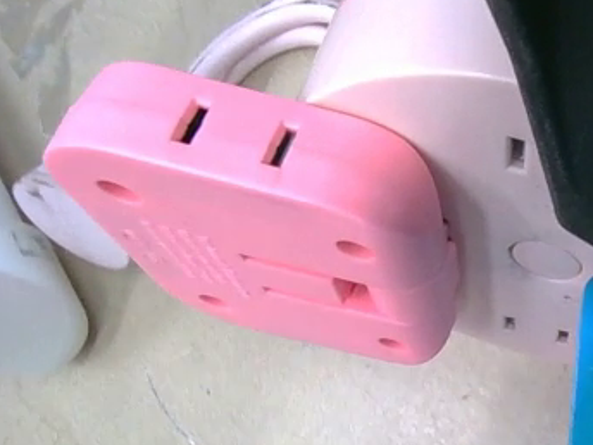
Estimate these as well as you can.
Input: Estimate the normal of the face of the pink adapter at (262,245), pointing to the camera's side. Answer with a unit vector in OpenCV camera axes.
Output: x=-0.42, y=0.77, z=-0.48
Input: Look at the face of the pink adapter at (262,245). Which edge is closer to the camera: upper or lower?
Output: upper
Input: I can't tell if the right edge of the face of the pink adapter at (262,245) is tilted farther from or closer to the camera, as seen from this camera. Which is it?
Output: closer
